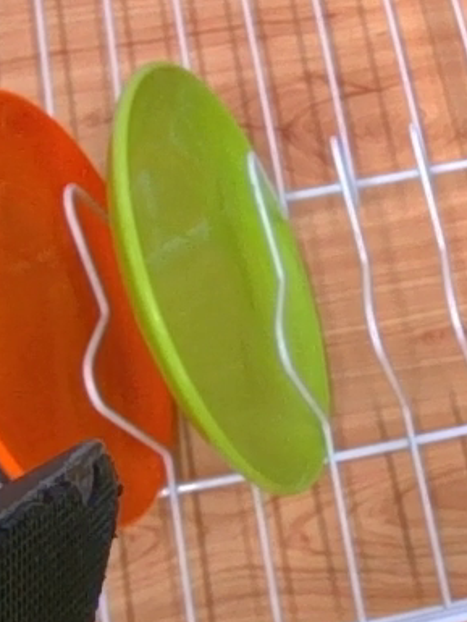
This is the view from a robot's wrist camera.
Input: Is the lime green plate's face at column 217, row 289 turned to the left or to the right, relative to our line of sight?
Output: To the right.
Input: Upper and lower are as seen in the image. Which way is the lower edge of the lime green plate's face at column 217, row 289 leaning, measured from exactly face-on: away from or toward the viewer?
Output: Toward the viewer.
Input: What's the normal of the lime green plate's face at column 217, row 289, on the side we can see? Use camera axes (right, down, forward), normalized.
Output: [0.87, -0.31, -0.39]
